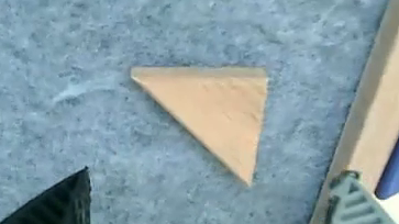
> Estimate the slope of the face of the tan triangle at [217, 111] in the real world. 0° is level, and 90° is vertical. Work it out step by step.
Normal (right, down, forward): (0.14, 0.47, -0.87)
Up: (0.10, 0.50, -0.86)
Result: 3 deg
